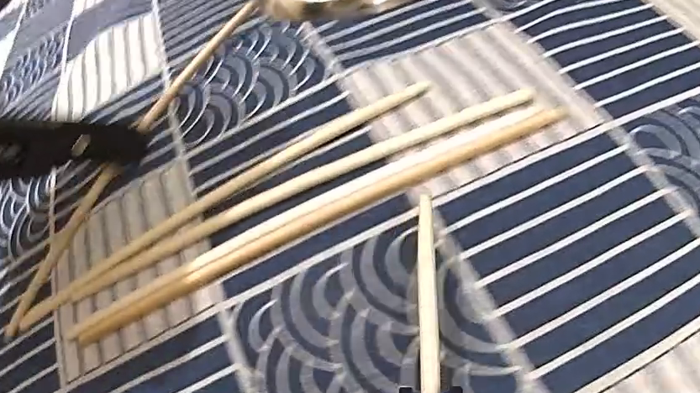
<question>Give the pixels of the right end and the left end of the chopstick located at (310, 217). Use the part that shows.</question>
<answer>(561, 111) and (70, 340)</answer>
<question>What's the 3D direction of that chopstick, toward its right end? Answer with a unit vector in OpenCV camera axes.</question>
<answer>x=0.91, y=-0.41, z=0.01</answer>
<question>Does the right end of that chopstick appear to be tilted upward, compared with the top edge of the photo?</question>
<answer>Yes</answer>
